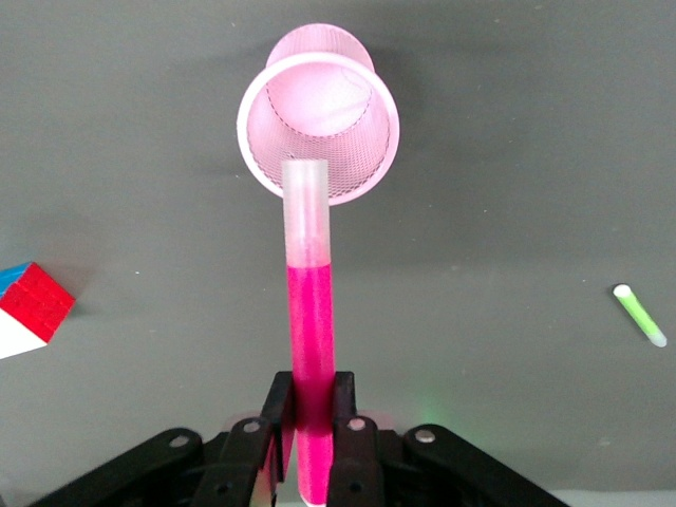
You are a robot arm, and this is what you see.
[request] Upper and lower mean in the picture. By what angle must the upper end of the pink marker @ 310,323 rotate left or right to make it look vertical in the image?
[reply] turn it 2 degrees right
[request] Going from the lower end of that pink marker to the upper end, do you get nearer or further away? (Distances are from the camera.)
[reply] nearer
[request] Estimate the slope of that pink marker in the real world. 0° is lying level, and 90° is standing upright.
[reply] 30 degrees
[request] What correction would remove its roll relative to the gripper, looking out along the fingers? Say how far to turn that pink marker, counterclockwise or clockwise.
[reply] 0 degrees
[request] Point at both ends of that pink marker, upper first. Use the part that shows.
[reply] 304,160 and 316,505
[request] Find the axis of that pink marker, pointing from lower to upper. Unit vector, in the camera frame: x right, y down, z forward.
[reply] [-0.02, -0.99, -0.15]
